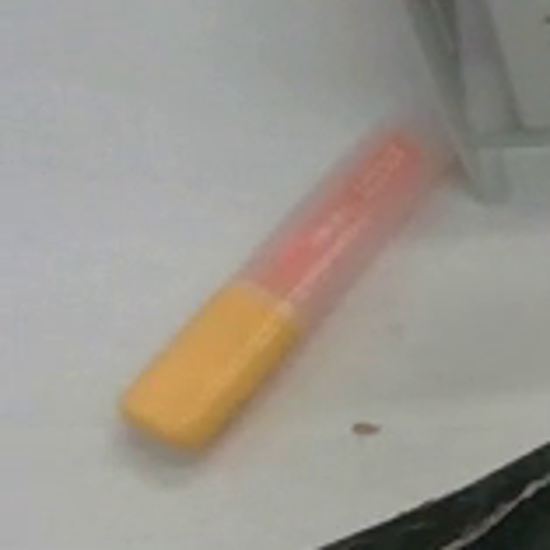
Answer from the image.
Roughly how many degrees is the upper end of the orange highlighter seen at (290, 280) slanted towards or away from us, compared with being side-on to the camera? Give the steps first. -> Ends: upper (421, 137); lower (148, 435)
Axis, lower to upper (right, down, forward): [0.61, -0.75, 0.25]
Result: 15° away from us
